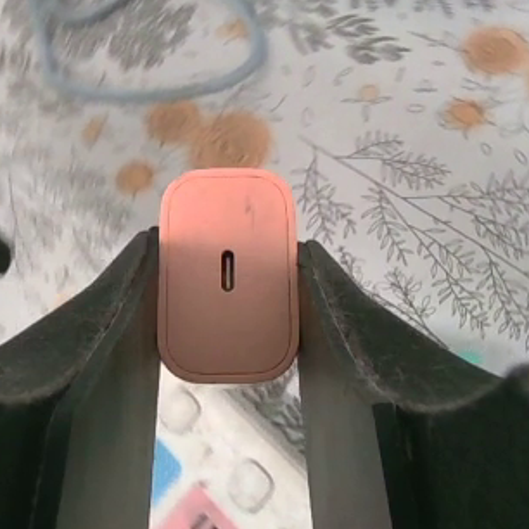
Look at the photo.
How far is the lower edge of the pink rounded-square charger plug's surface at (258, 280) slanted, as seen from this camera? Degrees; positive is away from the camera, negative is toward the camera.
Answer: -5
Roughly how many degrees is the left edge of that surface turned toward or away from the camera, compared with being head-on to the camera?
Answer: Away from the camera by 1 degree.
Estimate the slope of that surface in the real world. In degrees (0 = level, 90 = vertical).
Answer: 20 degrees.
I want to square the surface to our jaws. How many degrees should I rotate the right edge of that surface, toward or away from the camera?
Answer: Turn it away from the camera by 3 degrees.
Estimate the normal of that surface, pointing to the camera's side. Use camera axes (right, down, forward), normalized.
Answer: (-0.01, -0.11, -0.99)
